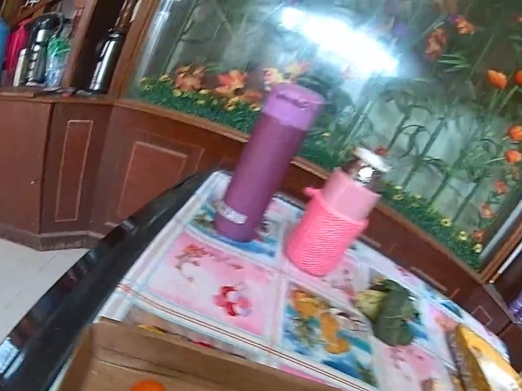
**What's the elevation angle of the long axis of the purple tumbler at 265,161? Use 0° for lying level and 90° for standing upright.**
89°

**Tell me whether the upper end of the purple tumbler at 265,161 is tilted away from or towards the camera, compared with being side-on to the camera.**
Towards

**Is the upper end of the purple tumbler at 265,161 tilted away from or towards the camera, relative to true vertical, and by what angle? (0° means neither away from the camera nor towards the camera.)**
Towards by 1°

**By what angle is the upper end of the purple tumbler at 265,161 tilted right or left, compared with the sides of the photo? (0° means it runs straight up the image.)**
Right by 26°

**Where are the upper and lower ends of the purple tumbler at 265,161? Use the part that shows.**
303,87 and 228,237

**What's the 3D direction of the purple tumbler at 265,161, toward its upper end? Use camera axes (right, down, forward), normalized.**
(0.41, -0.85, -0.32)

